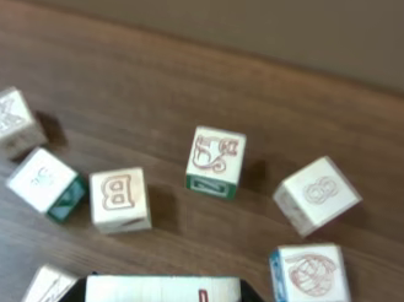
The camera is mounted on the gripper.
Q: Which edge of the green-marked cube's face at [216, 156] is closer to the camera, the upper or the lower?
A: The lower edge.
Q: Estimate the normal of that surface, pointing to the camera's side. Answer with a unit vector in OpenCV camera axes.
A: (0.03, -0.36, -0.93)
